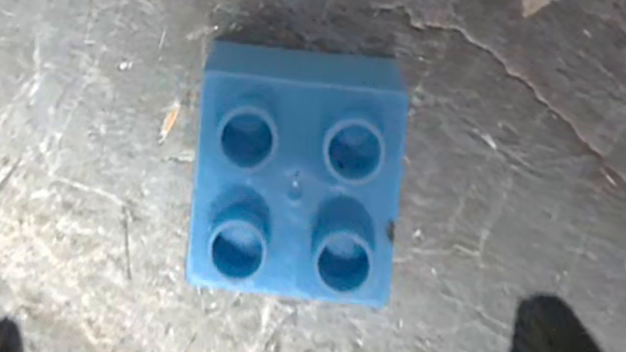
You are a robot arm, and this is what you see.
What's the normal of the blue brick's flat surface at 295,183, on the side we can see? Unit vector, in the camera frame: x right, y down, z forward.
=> [0.04, 0.33, -0.94]
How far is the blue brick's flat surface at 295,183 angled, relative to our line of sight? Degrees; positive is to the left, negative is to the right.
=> -1
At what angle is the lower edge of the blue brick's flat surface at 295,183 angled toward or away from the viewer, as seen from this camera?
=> 19° away from the viewer.
